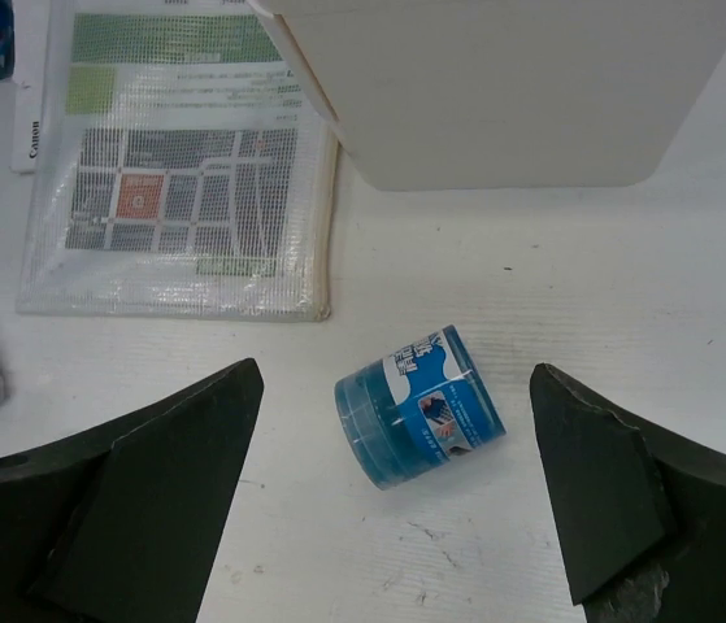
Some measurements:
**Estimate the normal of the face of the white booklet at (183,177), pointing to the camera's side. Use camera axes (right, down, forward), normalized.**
x=-0.28, y=-0.15, z=-0.95

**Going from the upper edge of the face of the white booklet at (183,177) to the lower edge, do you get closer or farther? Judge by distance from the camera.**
Closer.

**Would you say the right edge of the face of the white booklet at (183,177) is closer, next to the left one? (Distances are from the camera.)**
Yes.

